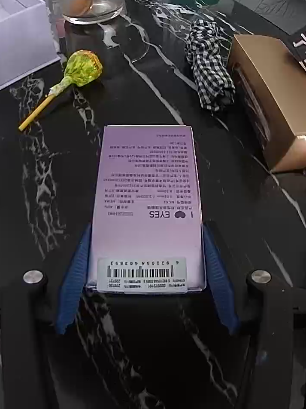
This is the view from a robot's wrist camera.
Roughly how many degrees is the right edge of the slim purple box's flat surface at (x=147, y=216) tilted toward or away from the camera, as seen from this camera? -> 0°.
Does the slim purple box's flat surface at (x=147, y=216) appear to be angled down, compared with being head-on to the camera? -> No.
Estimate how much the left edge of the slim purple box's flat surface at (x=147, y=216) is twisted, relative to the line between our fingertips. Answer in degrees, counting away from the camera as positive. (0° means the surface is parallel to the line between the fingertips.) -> 1
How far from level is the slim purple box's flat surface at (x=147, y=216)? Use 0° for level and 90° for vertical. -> 1°.
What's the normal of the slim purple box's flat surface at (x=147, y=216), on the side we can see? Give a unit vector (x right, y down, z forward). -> [0.02, -0.41, -0.91]
